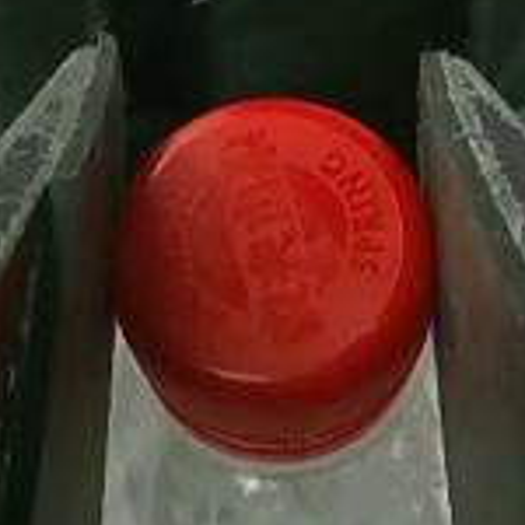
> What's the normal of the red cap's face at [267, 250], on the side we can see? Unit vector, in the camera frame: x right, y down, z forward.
x=-0.09, y=-0.22, z=-0.97
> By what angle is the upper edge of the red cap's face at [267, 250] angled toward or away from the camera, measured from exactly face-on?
13 deg away
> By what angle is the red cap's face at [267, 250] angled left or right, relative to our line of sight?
5 deg left
